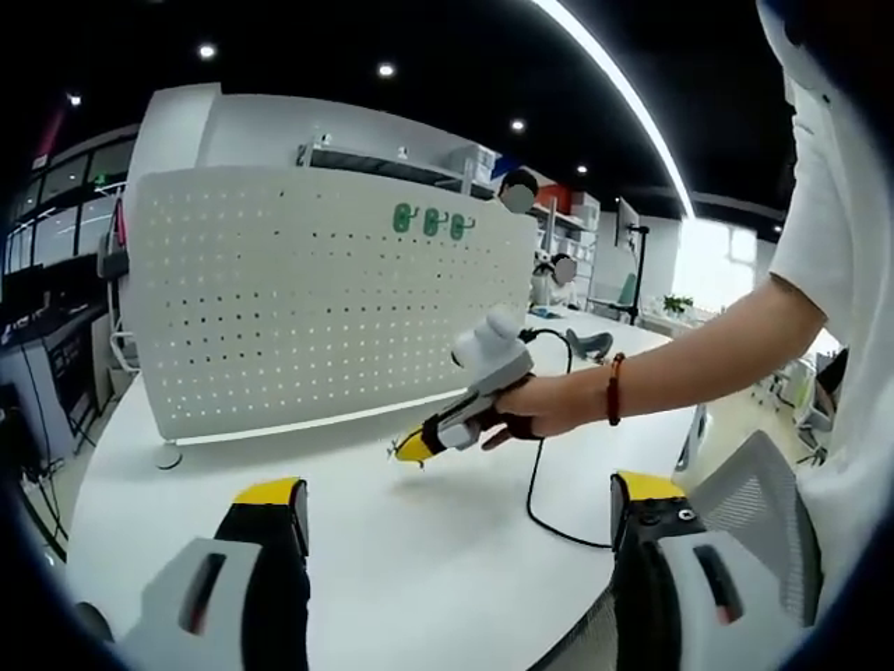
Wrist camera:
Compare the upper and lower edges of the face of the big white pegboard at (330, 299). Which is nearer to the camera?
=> Upper.
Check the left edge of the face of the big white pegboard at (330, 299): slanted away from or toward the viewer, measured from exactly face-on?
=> Toward.
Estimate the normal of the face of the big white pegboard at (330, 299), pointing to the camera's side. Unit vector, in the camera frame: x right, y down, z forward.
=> [0.59, 0.27, -0.76]
